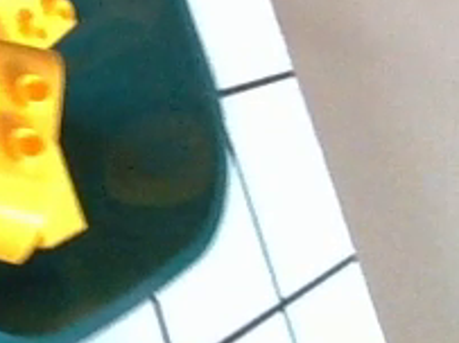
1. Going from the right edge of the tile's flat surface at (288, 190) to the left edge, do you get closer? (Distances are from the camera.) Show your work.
Normal (right, down, forward): x=0.88, y=-0.19, z=-0.44
Result: yes
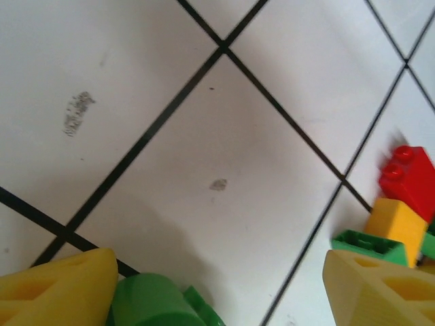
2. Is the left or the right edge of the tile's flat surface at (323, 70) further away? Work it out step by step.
Normal (right, down, forward): x=0.43, y=-0.01, z=-0.90
Result: the right edge
